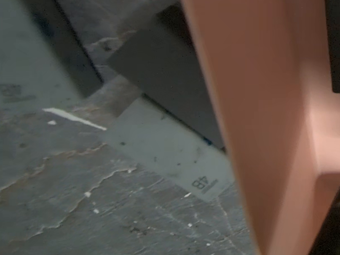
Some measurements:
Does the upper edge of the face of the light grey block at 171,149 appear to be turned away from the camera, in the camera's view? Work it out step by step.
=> Normal (right, down, forward): [-0.40, 0.61, -0.69]
Result: Nope.
